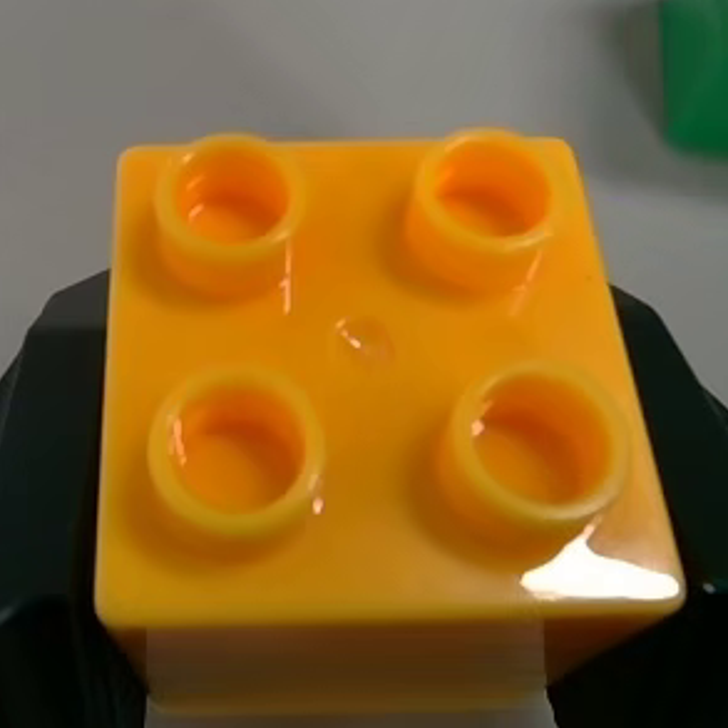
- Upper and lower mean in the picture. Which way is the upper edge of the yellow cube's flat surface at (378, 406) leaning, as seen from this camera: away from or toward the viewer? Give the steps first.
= Normal (right, down, forward): (0.16, -0.37, -0.92)
Result: away
